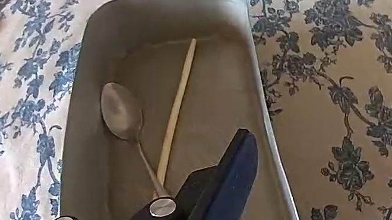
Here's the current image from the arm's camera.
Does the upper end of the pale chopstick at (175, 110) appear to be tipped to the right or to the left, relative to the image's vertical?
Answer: To the right.
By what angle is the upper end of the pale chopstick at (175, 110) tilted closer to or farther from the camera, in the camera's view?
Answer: 31° farther from the camera.
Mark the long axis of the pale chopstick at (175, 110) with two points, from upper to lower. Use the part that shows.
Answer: (195, 39) and (159, 182)
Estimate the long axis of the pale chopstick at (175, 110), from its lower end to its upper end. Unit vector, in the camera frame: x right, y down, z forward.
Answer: (0.20, -0.84, 0.50)
